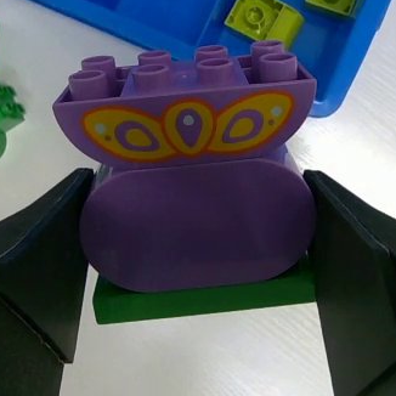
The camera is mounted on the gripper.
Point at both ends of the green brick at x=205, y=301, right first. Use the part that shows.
x=315, y=288 and x=94, y=313
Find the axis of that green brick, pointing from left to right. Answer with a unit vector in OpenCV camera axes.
x=0.99, y=-0.11, z=-0.04
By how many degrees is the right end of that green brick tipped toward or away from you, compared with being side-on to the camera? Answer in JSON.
{"direction": "toward", "degrees": 3}
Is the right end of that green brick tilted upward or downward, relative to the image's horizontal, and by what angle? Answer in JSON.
{"direction": "up", "degrees": 7}
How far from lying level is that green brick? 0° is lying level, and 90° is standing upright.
6°
